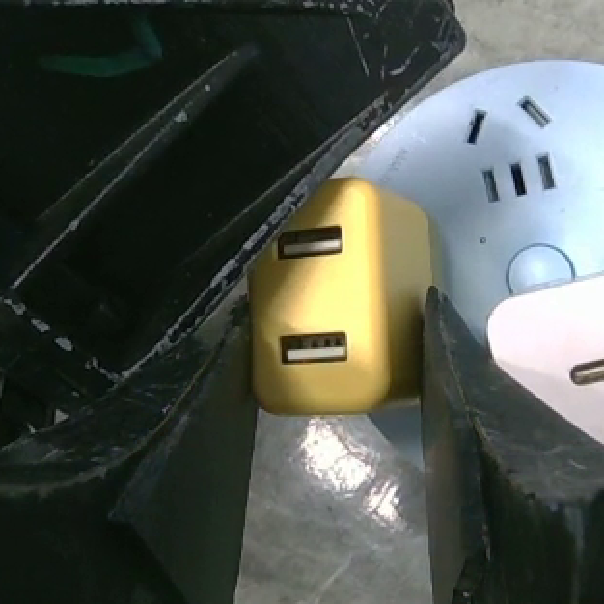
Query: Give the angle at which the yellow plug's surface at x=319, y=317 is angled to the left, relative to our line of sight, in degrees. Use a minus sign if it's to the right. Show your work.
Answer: Normal (right, down, forward): x=-0.30, y=-0.04, z=-0.95
Result: 16
